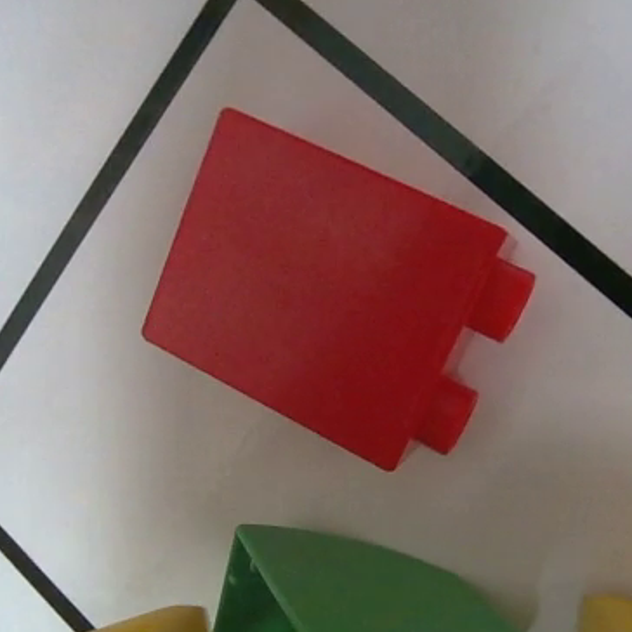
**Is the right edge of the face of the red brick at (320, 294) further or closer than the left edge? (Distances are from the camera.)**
closer

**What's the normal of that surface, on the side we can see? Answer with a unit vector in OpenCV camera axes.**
(-0.35, 0.06, -0.94)

